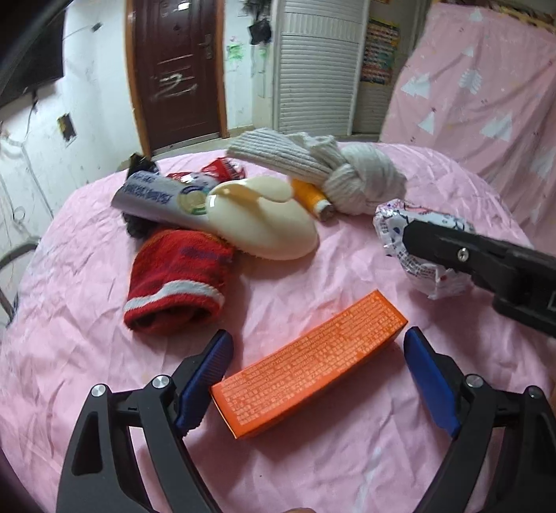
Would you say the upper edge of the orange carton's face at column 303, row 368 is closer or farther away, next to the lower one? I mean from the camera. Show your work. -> Normal (right, down, forward): [-0.03, -0.71, -0.70]
Result: farther away
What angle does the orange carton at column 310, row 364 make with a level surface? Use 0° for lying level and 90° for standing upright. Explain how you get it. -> Ends: left column 223, row 419; right column 392, row 302
Axis, right to left (right, down, forward): [-0.84, 0.40, -0.36]
Up: [-0.04, -0.68, -0.73]
Result: 2 degrees
